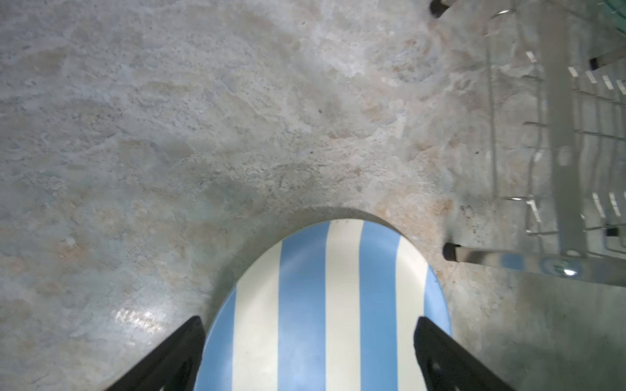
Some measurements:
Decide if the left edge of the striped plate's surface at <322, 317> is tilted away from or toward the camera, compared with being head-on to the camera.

toward

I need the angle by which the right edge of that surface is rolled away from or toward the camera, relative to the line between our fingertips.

18° away

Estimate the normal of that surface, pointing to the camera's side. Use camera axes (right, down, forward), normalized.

x=0.33, y=-0.05, z=-0.94

